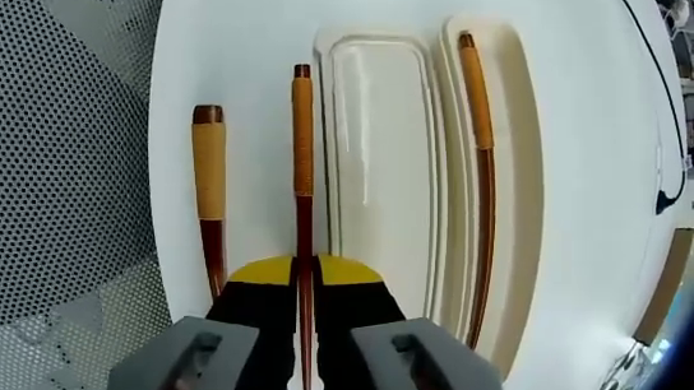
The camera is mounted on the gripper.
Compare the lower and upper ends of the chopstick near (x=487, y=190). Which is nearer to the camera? upper
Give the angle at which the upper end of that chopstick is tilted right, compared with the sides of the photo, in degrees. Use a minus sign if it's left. -1
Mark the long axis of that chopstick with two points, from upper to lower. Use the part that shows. (x=461, y=32) and (x=469, y=348)
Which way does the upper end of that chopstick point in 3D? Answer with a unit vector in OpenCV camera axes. (-0.09, -0.99, -0.13)
